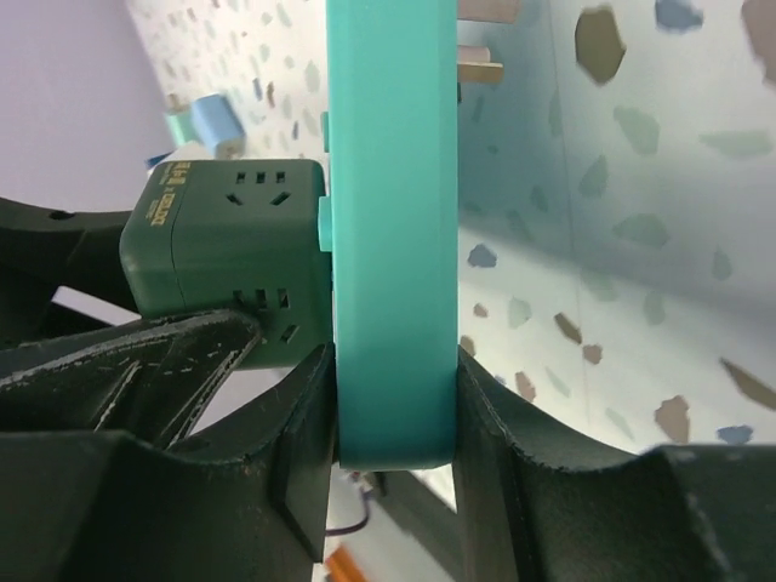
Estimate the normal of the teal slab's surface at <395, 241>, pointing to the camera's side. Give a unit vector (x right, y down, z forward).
[-0.01, 0.12, -0.99]
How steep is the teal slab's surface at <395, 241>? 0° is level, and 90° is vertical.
61°.
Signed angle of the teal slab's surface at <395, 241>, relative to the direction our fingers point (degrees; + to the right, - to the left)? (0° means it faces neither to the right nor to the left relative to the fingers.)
1
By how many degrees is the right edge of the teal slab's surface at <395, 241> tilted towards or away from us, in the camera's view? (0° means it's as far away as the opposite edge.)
0°.
